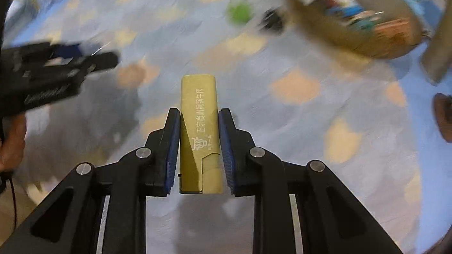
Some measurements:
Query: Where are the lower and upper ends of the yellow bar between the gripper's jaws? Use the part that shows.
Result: column 199, row 193 and column 198, row 74
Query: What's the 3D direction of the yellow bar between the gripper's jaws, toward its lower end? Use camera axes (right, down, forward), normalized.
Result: [0.08, 0.94, -0.35]
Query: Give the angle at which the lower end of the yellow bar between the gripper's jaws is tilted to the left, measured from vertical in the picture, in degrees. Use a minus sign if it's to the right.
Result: -1
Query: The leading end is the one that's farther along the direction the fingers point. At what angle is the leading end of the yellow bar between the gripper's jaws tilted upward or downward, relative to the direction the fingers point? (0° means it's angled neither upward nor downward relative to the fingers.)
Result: up by 36 degrees
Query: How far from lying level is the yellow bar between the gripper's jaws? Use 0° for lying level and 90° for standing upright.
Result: 5 degrees
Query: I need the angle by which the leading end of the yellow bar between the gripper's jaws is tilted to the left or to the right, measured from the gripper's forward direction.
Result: 0 degrees
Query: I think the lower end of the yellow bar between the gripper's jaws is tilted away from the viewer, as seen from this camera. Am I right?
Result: nope
